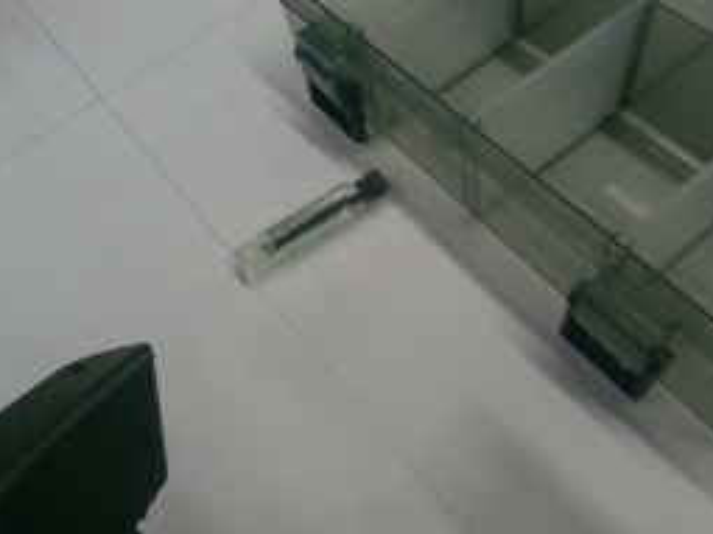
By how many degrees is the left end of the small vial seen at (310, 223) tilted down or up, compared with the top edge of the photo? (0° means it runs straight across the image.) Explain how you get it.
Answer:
Ends: left (238, 268); right (383, 178)
Result: 32 deg down
